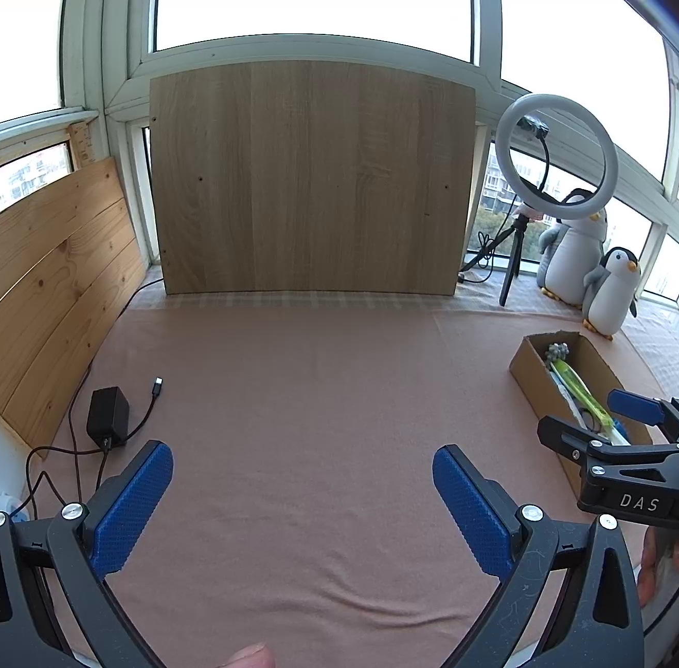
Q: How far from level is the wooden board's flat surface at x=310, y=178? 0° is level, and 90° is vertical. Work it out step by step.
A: Normal (right, down, forward): [0.11, 0.50, -0.86]
Up: [0.09, -0.76, -0.64]
Result: 79°
